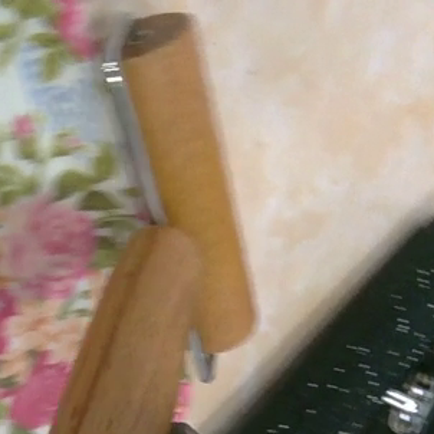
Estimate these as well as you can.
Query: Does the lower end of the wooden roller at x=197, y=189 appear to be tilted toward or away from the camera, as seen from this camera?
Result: Away.
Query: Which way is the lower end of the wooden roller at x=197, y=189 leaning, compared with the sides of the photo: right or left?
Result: Right.
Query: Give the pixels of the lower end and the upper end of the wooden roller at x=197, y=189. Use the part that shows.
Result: x=242, y=346 and x=148, y=17
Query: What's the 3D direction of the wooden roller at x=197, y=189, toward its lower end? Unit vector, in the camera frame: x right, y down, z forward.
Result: (0.25, 0.86, 0.46)
